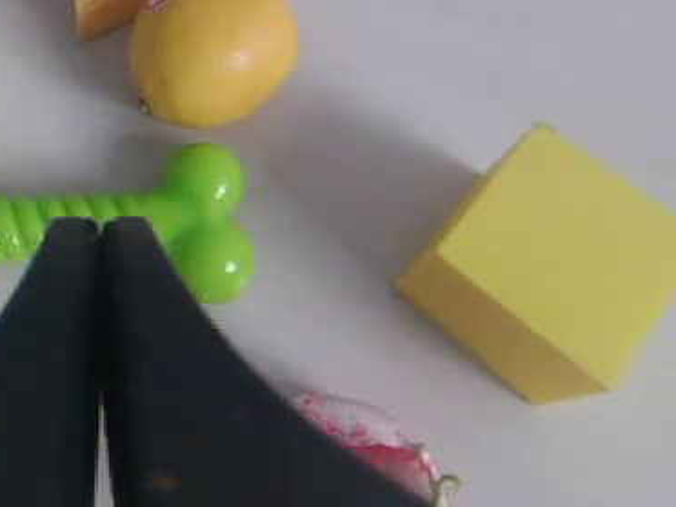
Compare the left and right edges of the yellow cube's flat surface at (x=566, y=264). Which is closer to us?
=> Left.
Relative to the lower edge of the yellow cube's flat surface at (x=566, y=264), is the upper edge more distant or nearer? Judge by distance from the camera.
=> More distant.
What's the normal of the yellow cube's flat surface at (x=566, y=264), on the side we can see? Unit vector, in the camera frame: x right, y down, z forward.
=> (0.17, -0.23, -0.96)
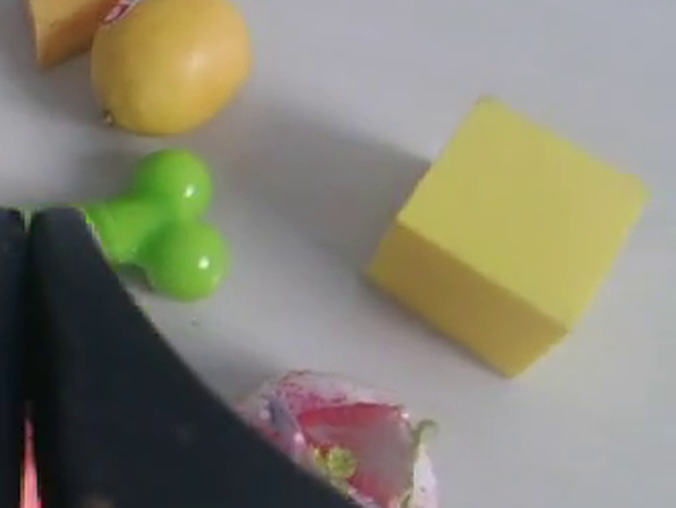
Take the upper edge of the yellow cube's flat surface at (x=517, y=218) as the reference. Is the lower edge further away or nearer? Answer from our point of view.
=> Nearer.
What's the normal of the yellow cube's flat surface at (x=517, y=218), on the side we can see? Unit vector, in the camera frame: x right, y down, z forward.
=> (0.16, -0.35, -0.92)
